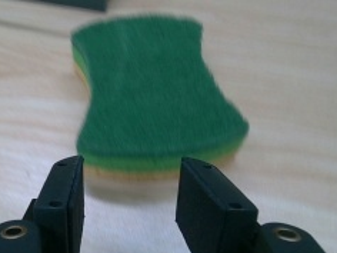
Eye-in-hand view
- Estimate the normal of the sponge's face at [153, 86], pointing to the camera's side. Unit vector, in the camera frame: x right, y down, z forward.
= x=0.12, y=-0.65, z=-0.75
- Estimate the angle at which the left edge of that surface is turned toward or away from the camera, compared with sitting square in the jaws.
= away from the camera by 3°
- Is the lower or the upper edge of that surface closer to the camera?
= the lower edge
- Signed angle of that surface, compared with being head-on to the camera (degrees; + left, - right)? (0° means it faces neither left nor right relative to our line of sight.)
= -6
